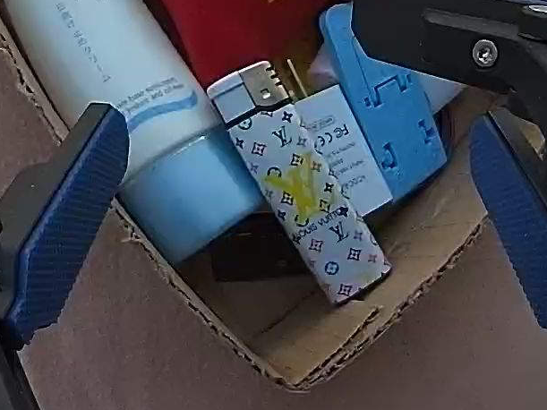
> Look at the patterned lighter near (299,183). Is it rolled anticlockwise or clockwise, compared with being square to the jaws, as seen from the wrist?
Anticlockwise
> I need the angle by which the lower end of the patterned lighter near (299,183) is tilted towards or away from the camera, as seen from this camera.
Away from the camera by 5 deg
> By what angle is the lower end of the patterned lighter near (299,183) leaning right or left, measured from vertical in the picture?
Right by 29 deg
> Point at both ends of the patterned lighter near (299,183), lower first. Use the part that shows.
(363,293) and (237,71)
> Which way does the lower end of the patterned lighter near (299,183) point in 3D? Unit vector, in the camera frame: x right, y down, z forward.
x=0.47, y=0.88, z=0.09
